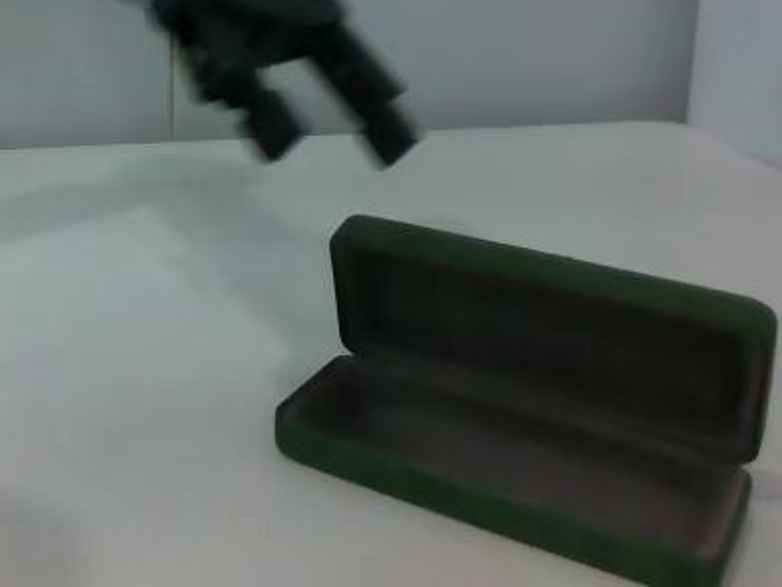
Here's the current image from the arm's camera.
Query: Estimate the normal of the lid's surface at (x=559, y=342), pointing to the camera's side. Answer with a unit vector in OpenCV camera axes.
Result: (-0.39, 0.48, -0.79)
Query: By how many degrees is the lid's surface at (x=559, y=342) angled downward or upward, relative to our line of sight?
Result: down by 32 deg
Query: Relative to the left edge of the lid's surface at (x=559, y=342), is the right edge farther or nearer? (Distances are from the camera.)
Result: nearer
